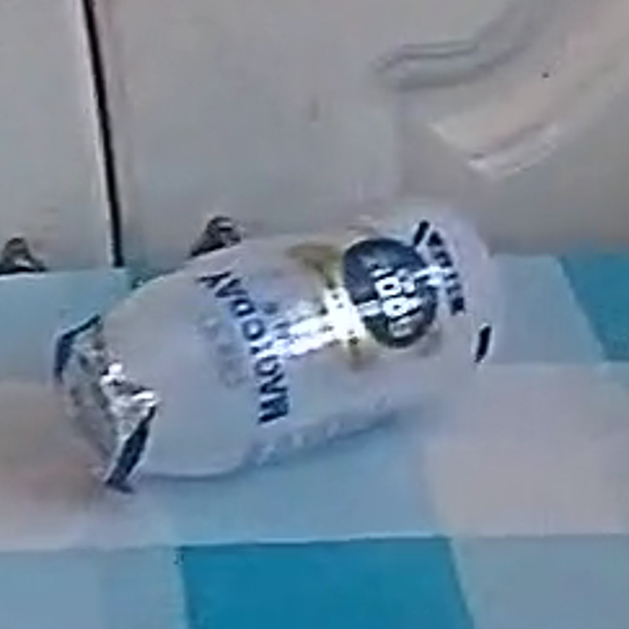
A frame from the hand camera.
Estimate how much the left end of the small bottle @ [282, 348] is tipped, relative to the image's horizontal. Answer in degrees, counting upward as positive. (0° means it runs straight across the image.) -15
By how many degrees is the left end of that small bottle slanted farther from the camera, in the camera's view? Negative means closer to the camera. -26
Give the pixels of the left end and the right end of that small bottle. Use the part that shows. [62, 407] and [499, 291]
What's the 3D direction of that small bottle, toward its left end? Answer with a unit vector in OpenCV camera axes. [-0.86, 0.23, -0.46]
